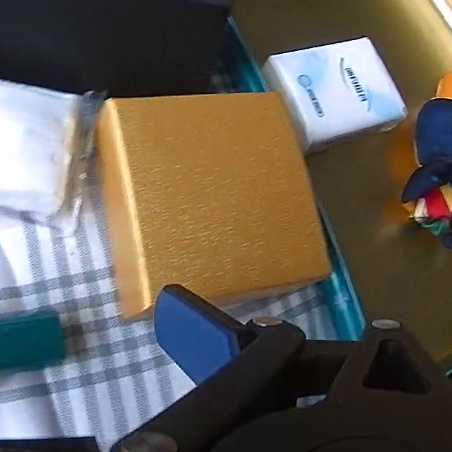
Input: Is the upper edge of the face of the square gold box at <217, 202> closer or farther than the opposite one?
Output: Farther.
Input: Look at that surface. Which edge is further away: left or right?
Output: The right edge.
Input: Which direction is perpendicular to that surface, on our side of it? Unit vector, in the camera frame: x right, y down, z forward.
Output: x=0.39, y=-0.28, z=-0.88
